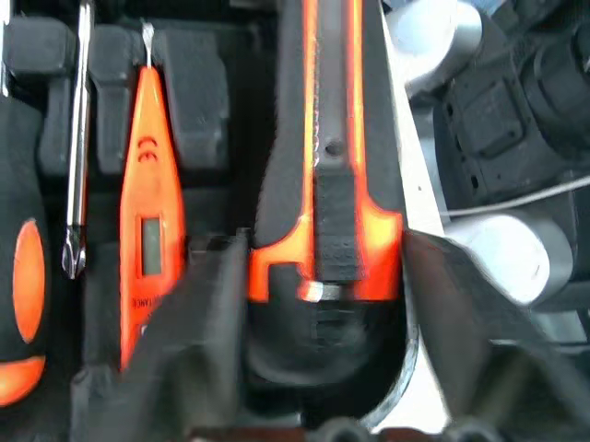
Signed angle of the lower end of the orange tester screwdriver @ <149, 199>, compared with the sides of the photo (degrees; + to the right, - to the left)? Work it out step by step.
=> Ends: lower <146, 366>; upper <154, 25>
Result: -1
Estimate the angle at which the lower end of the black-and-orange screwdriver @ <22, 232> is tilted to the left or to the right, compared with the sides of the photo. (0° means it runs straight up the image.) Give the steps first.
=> Ends: lower <26, 400>; upper <17, 66>
Result: Right by 2 degrees
